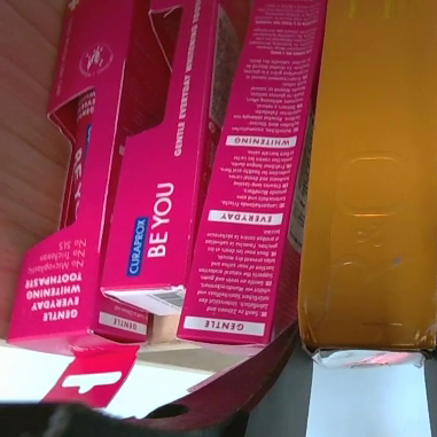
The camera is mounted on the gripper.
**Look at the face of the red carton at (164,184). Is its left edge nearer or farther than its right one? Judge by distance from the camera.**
Farther.

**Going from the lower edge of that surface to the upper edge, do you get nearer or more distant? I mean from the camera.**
More distant.

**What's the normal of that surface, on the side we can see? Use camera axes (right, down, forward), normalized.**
(-0.46, -0.39, -0.80)

